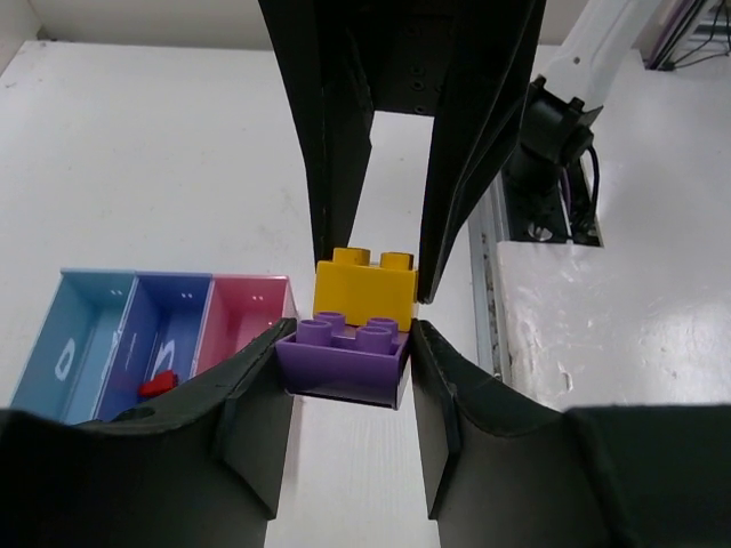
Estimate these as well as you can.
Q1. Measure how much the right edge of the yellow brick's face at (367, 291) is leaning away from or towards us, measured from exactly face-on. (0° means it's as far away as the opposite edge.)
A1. 10° towards

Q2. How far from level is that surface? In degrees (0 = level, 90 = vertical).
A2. 33°

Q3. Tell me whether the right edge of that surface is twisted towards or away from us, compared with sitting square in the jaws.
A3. towards

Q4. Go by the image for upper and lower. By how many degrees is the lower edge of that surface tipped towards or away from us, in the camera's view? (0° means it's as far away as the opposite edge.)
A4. 4° away

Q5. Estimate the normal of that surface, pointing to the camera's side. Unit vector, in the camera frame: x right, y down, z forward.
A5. (-0.17, 0.03, -0.98)

